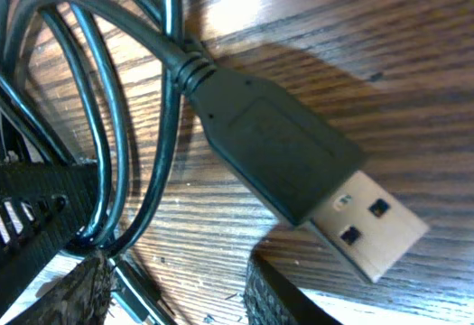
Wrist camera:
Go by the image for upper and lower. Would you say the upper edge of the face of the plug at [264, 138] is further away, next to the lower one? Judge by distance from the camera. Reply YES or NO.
YES
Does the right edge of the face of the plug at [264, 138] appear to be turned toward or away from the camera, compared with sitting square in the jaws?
Toward the camera
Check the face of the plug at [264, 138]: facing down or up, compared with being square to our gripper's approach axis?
Up
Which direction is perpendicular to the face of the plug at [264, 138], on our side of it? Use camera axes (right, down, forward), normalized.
x=-0.10, y=-0.14, z=-0.98
